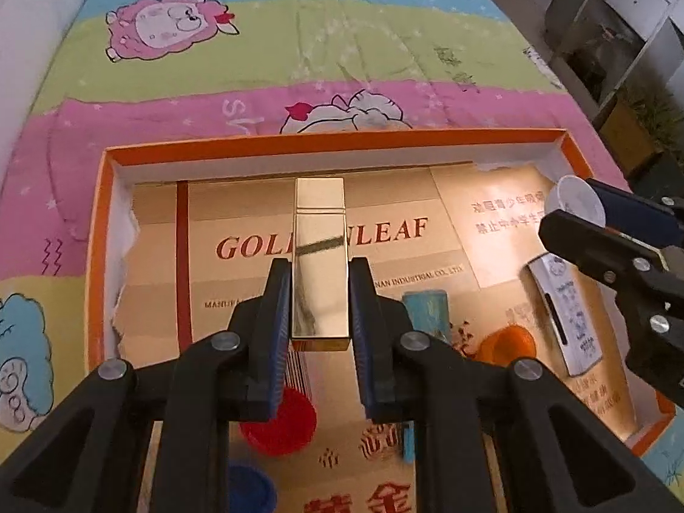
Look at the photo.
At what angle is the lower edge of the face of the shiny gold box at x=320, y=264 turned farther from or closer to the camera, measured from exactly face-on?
21 degrees closer to the camera

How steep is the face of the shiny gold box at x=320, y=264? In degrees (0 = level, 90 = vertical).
5 degrees

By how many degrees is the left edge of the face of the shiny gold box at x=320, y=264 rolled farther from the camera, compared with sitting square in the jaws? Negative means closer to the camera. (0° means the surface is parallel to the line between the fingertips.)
-3

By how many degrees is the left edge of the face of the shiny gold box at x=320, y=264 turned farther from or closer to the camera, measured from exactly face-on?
4 degrees closer to the camera

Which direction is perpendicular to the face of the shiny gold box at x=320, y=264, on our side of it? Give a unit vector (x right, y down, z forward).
[0.11, -0.37, -0.92]

